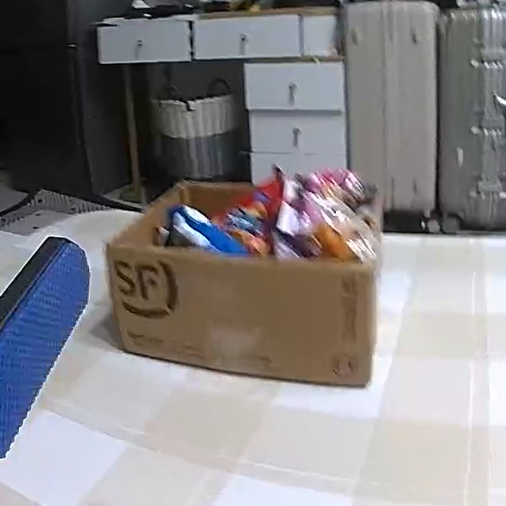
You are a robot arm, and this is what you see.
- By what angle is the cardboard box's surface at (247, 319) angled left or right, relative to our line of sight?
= left by 22°
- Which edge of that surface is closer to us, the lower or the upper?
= upper
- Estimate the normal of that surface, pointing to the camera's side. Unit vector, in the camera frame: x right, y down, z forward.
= x=-0.32, y=0.41, z=-0.85
